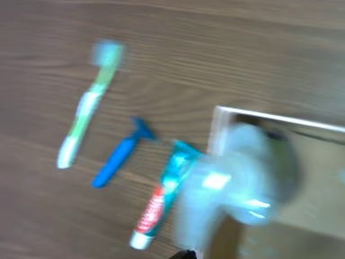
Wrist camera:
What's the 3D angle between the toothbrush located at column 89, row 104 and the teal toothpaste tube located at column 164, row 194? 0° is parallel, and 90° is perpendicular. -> 5°
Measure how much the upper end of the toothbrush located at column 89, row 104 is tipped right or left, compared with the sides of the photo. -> right by 25°
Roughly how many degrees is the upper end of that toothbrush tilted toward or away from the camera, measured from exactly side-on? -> toward by 16°
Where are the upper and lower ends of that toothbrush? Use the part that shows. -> column 117, row 42 and column 60, row 168
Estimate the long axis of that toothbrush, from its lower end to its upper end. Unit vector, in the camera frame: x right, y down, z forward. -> (0.43, -0.87, -0.23)
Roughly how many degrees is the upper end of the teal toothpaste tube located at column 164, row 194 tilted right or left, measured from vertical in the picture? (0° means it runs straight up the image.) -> right by 27°
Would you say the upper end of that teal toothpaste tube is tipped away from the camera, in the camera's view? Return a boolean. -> false
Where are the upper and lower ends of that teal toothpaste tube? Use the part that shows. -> column 189, row 145 and column 136, row 249
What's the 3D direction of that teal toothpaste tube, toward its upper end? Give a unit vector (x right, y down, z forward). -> (0.44, -0.89, -0.15)
